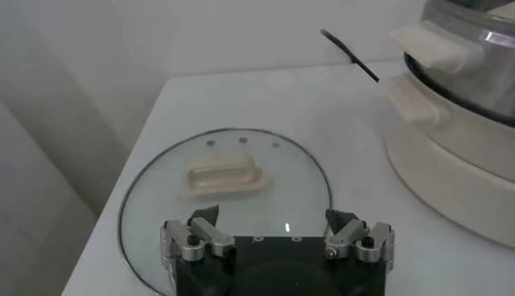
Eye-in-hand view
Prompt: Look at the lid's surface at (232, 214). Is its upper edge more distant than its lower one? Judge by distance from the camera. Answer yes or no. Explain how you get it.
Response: Normal (right, down, forward): (-0.06, -0.73, -0.68)
Result: yes

